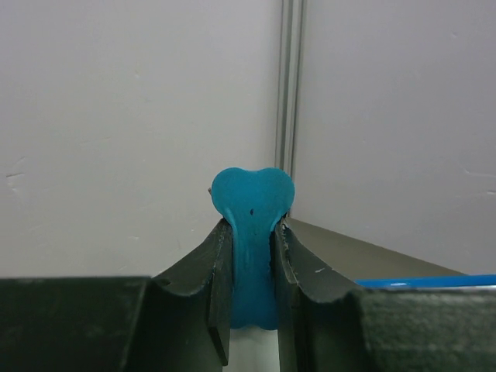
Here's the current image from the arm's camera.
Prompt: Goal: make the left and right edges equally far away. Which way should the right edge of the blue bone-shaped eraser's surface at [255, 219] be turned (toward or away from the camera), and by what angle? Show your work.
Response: Normal (right, down, forward): [-0.07, -0.25, -0.96]
Result: turn it 3 degrees away from the camera

